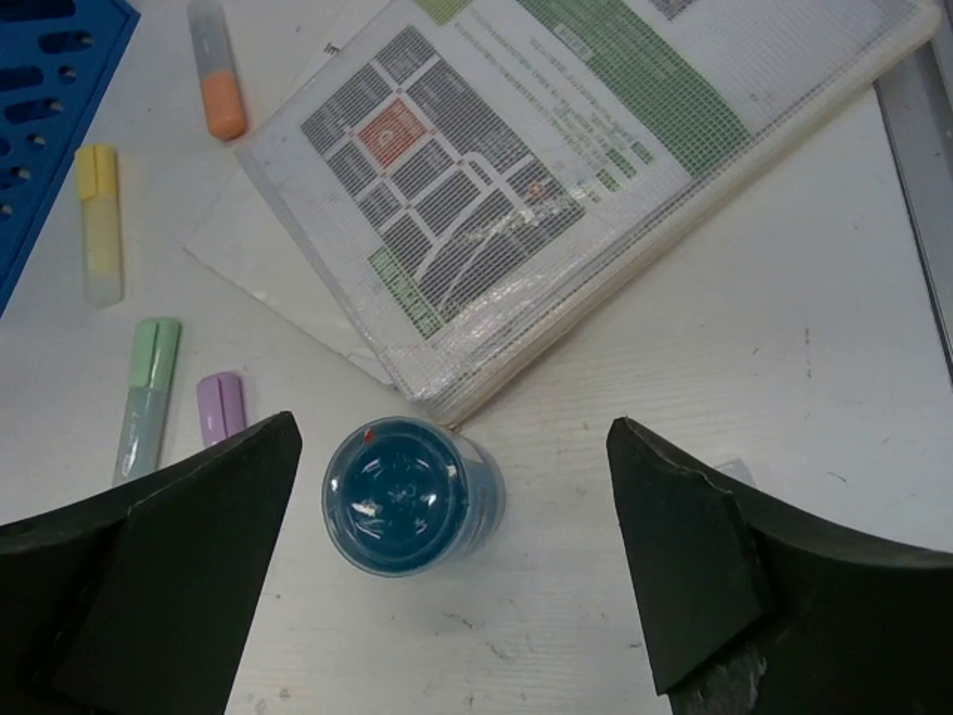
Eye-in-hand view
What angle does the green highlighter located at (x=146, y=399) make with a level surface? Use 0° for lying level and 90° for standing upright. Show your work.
Ends: lower (x=135, y=485); upper (x=158, y=316)
Axis, upper to lower (right, down, forward): (-0.07, 0.99, -0.14)
Up: (-0.25, -0.22, -0.94)
Result: 4 degrees.

